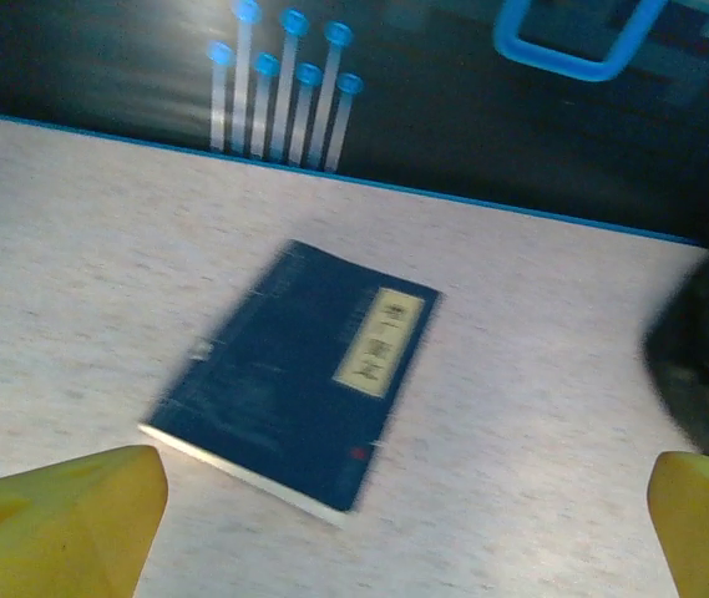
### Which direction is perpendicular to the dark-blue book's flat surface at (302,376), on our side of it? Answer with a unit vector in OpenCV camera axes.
[0.15, -0.65, -0.74]

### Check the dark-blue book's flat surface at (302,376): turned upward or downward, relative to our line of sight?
upward

